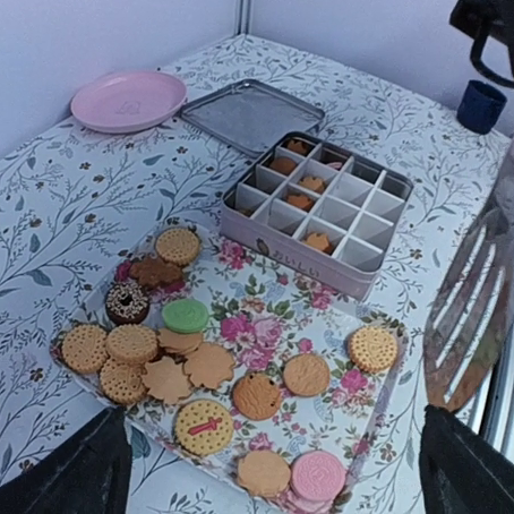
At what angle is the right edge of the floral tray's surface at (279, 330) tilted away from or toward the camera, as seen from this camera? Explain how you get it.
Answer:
Normal (right, down, forward): (0.08, -0.62, -0.78)
Result: Away from the camera by 8 degrees
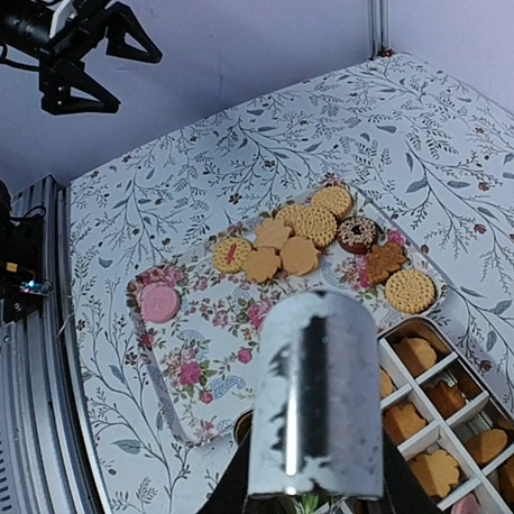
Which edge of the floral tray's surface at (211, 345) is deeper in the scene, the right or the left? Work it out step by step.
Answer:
Normal (right, down, forward): (-0.23, -0.59, -0.77)
Result: The left edge
